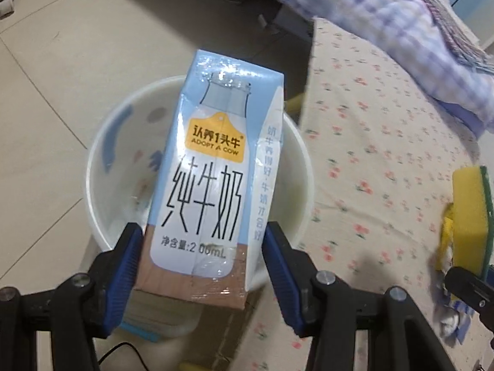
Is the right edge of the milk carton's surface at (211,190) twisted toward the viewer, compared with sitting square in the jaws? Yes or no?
no

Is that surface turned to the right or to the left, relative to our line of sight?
to the right

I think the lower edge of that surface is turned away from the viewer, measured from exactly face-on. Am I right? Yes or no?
no

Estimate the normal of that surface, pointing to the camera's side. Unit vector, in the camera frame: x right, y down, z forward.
[0.33, -0.19, -0.93]

